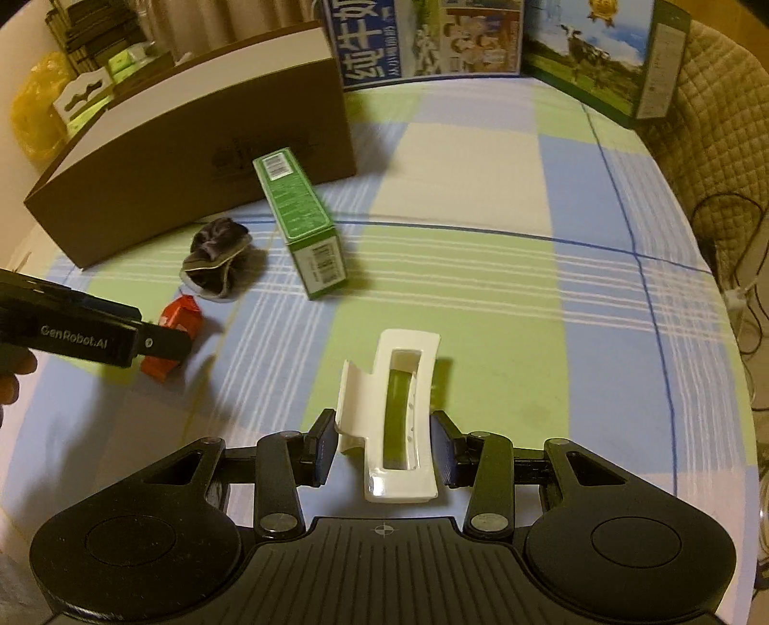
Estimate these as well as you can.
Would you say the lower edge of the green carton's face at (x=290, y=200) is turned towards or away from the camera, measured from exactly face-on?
Towards.

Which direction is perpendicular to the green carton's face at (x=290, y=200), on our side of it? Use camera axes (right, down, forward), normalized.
(-0.09, -0.54, -0.83)

